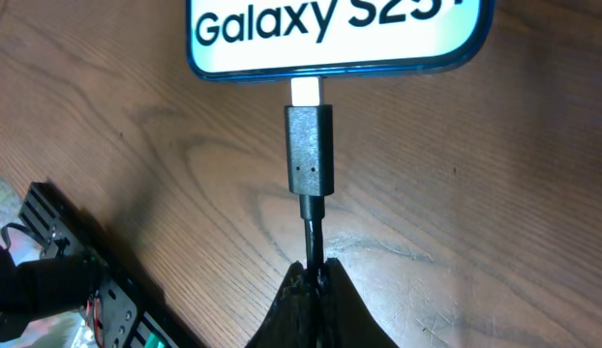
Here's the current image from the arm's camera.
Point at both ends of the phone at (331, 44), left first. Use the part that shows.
(186, 46) and (487, 42)

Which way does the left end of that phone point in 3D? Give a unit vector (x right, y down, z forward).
(-0.92, -0.13, 0.37)

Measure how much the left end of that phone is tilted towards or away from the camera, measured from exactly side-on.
21° away from the camera

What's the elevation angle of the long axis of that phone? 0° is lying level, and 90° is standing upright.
6°

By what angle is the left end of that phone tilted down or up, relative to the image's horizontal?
1° down

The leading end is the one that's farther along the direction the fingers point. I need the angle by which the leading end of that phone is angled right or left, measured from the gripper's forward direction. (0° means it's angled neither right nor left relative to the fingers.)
68° left

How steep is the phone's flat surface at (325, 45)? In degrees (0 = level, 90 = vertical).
11°

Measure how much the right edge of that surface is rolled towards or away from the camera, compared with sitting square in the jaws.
21° towards the camera

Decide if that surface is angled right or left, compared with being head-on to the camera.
Left

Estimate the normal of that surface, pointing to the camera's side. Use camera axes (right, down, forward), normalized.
(-0.38, 0.10, -0.92)

